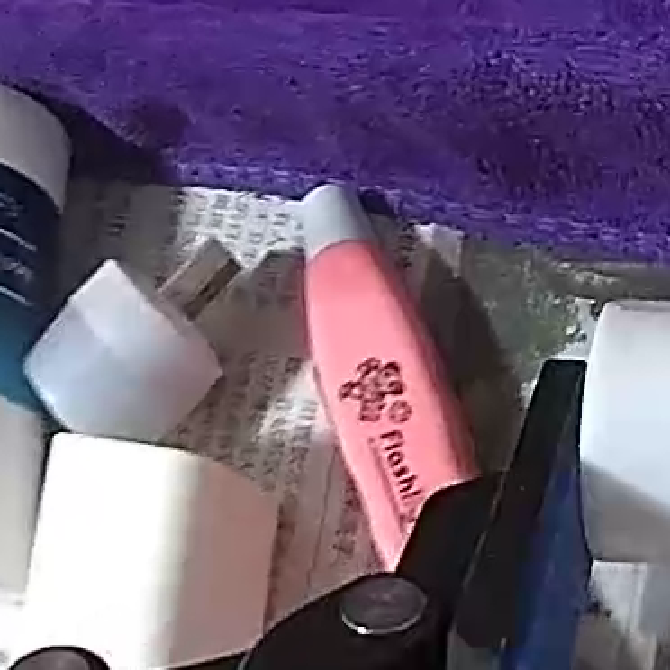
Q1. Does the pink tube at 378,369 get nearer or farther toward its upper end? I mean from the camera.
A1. Farther.

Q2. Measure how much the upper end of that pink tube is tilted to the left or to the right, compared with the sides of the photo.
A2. 17 deg left.

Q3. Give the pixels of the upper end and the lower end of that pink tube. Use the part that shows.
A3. 326,185 and 437,550

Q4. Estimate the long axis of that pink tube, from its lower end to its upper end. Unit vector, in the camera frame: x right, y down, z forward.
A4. (-0.23, -0.85, 0.48)

